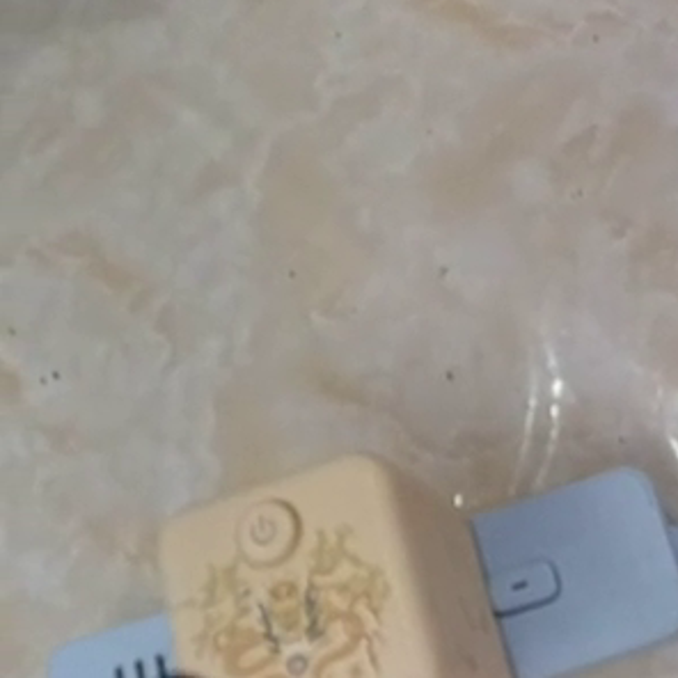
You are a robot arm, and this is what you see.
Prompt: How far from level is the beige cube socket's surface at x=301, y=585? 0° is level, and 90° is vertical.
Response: 1°

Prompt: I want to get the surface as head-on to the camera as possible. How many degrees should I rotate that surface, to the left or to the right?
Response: turn it to the right by 25°

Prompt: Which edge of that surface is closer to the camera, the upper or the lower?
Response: the lower edge

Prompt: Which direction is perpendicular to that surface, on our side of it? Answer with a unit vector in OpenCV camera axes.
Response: (-0.39, -0.35, -0.85)

